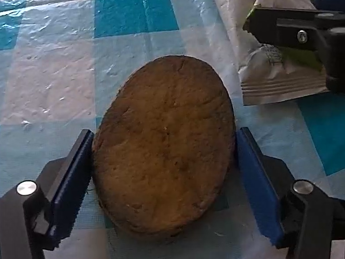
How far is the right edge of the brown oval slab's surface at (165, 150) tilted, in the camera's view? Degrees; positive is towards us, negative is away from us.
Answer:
-5
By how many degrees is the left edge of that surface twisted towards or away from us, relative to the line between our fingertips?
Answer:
4° towards
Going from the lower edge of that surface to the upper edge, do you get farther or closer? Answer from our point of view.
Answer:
farther
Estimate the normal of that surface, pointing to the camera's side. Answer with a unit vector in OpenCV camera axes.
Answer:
(0.11, -0.40, -0.91)
